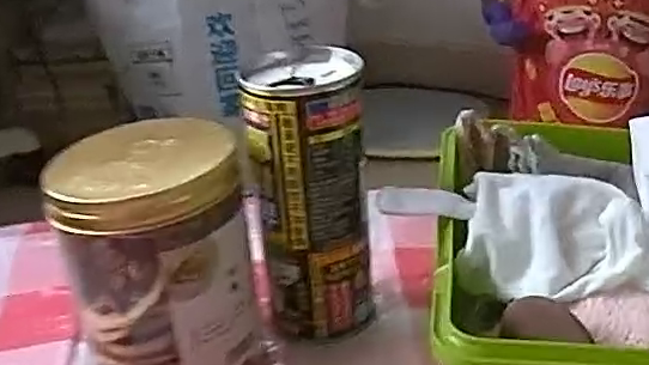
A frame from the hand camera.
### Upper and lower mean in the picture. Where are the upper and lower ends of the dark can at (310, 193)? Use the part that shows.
(295, 49) and (326, 338)

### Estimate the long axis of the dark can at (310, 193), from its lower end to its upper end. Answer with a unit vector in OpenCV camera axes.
x=-0.09, y=-0.89, z=-0.44

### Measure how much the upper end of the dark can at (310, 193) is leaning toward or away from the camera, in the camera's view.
28° toward the camera.

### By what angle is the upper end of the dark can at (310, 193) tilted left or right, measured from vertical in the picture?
6° left.

